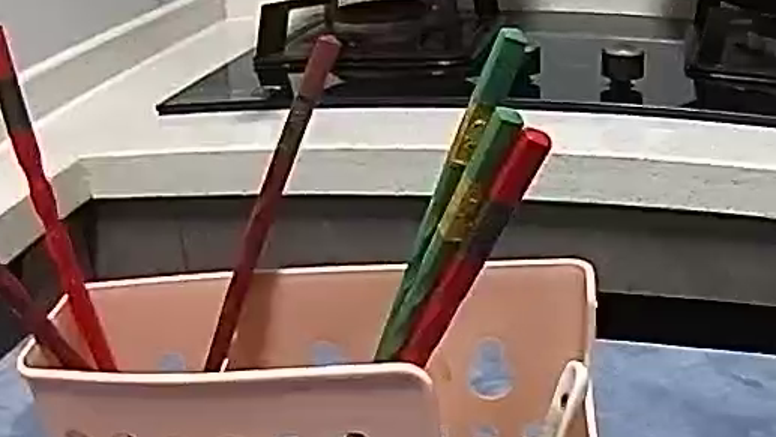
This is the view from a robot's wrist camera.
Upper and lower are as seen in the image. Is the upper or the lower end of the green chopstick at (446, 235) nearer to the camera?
upper
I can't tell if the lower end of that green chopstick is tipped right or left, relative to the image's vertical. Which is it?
left
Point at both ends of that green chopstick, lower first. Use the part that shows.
(380, 361) and (514, 111)
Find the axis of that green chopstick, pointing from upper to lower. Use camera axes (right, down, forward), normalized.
(-0.36, 0.77, 0.52)
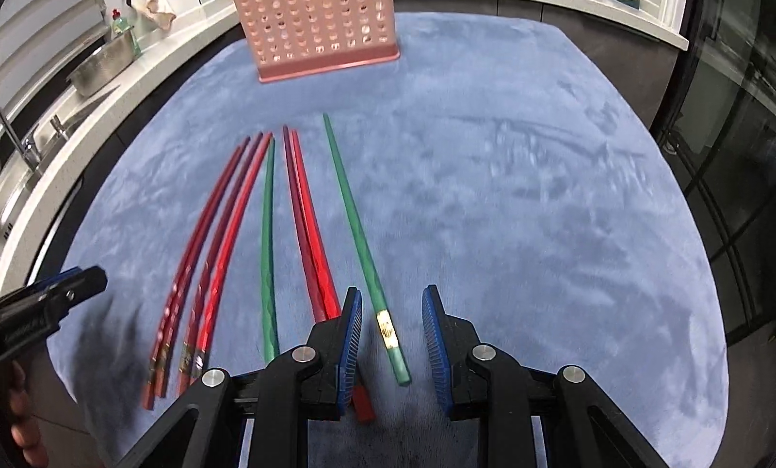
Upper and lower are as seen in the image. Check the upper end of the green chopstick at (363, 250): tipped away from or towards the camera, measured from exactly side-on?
away
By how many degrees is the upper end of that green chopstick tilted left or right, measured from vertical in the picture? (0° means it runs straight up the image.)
17 degrees left
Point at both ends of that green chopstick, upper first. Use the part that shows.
(325, 113) and (406, 385)
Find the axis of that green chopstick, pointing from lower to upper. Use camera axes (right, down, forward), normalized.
(-0.29, -0.78, 0.56)
